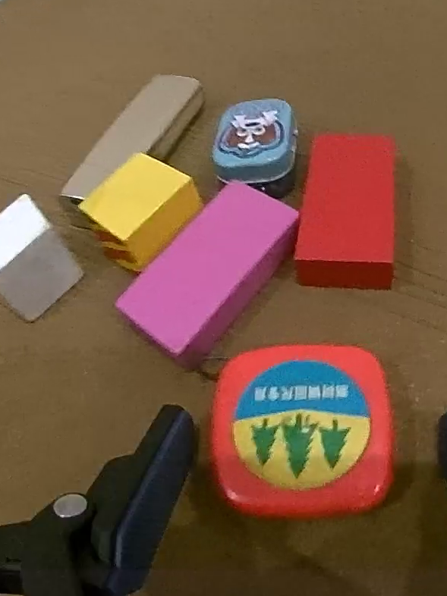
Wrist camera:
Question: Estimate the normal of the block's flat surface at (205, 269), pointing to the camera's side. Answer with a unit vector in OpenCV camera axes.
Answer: x=-0.23, y=-0.48, z=-0.85

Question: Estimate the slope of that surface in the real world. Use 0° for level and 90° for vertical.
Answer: 3 degrees

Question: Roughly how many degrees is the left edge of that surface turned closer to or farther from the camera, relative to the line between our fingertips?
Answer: 3 degrees farther

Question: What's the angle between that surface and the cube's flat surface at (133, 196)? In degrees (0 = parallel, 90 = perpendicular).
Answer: 1 degree

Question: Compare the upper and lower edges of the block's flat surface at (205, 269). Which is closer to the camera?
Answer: lower

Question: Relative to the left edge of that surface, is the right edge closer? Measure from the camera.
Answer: yes

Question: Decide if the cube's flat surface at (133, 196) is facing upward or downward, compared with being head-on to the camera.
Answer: up

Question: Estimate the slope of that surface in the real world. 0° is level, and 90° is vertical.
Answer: 3 degrees

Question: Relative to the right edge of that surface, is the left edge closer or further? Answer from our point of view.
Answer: further

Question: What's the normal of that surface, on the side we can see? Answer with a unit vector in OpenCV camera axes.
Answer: x=-0.24, y=-0.47, z=-0.85

